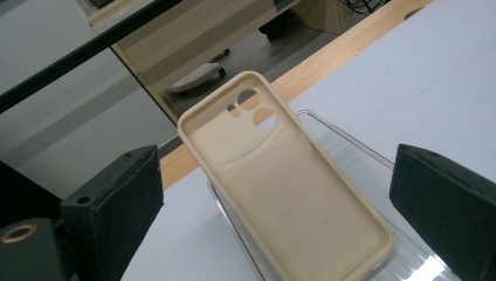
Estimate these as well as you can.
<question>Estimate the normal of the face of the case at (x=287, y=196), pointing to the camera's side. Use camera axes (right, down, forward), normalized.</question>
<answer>[-0.08, -0.24, -0.97]</answer>
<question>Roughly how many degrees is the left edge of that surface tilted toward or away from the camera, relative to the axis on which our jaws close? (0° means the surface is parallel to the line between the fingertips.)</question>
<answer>Away from the camera by 5°.</answer>
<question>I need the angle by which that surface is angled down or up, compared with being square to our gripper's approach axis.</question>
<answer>Up by 31°.</answer>
